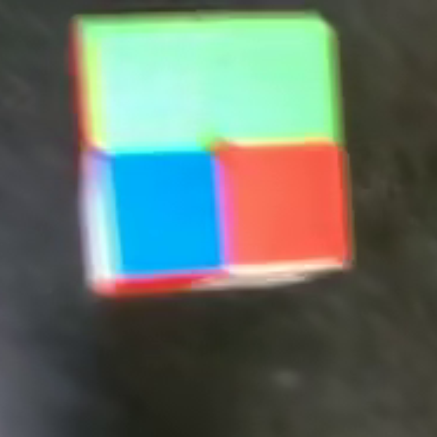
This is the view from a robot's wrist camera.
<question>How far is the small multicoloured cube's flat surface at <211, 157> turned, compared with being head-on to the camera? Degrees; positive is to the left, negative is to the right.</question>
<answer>-9</answer>
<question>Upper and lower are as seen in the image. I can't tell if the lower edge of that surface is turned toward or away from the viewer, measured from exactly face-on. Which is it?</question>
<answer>Toward</answer>
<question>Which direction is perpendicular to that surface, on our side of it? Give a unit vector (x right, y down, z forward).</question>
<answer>(0.16, -0.16, -0.97)</answer>
